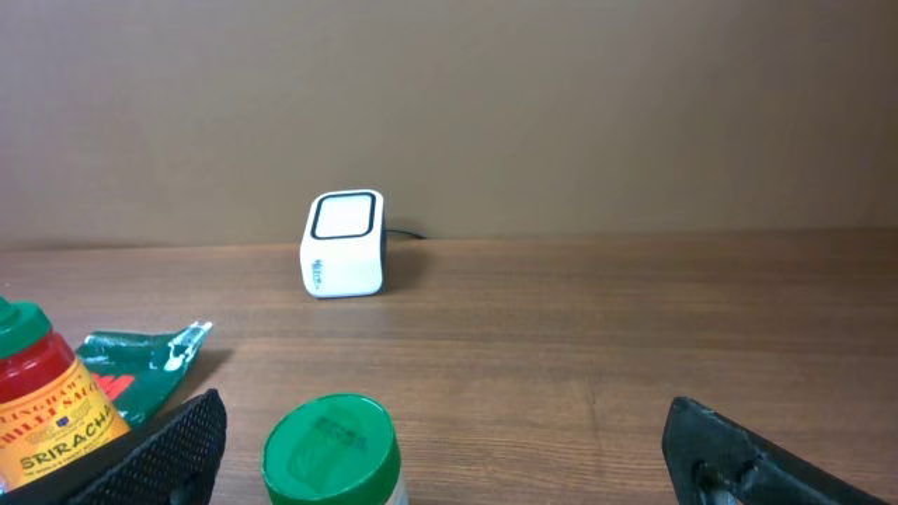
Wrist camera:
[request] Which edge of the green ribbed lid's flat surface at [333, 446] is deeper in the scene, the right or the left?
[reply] left
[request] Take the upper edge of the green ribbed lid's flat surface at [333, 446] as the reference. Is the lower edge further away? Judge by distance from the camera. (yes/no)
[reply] no
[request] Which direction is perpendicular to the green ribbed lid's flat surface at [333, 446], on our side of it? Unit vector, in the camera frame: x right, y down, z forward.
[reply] [-0.09, -0.89, -0.45]
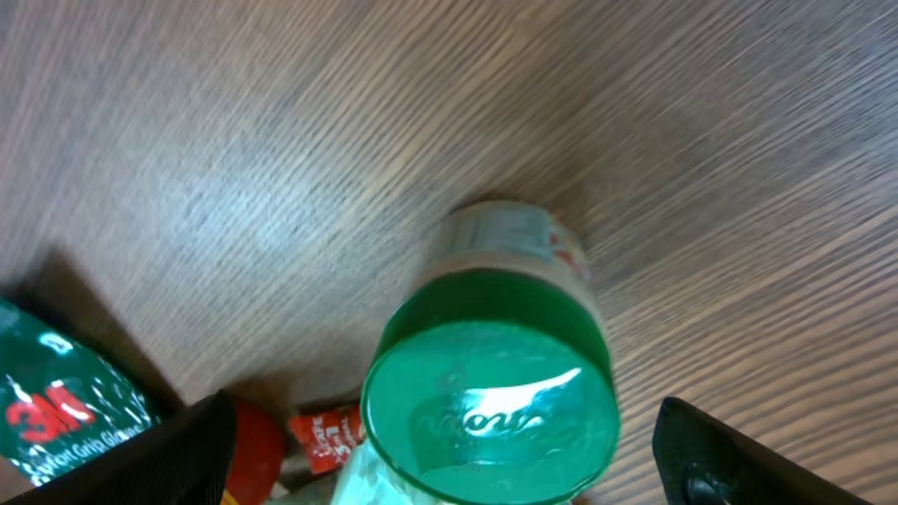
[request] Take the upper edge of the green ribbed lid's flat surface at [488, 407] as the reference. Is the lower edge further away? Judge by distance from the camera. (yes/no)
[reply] yes
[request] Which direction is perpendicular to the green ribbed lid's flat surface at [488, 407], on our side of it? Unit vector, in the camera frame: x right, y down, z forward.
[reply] [-0.16, 0.38, -0.91]
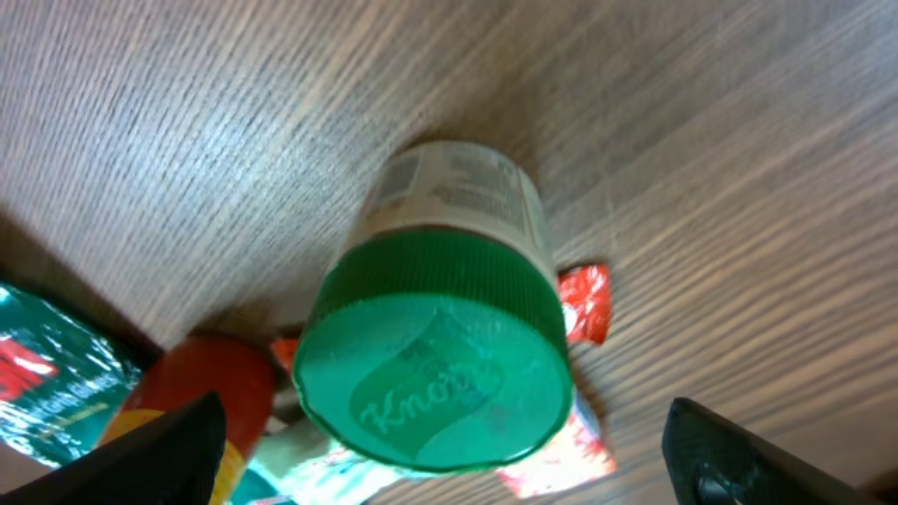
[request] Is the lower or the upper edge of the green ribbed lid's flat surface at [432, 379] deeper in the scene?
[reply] lower
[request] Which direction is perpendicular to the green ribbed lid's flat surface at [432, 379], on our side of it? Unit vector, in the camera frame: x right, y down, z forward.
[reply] [-0.07, 0.52, -0.85]
